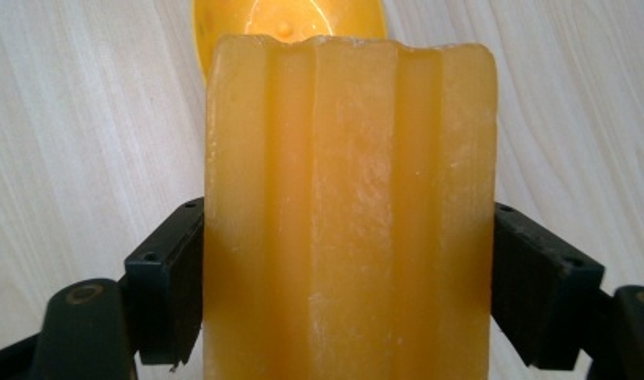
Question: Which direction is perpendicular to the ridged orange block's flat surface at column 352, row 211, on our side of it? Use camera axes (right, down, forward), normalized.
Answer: [0.05, 0.01, -1.00]

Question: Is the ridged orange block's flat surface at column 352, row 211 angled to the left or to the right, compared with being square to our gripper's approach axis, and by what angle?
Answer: 0°

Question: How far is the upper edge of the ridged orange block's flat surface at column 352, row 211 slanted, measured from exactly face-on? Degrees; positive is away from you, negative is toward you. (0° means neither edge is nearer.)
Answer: -4

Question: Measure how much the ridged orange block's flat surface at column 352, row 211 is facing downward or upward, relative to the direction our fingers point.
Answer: 17° up

